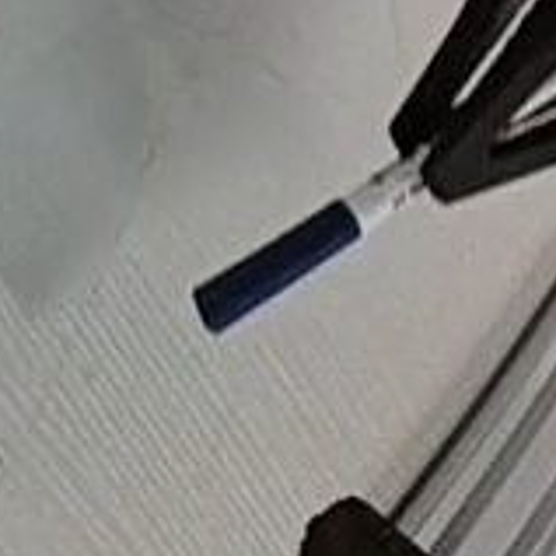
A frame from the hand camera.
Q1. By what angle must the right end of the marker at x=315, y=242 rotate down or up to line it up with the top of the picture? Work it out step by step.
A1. Ends: right x=427, y=164; left x=200, y=317
Result: turn it 34 degrees down

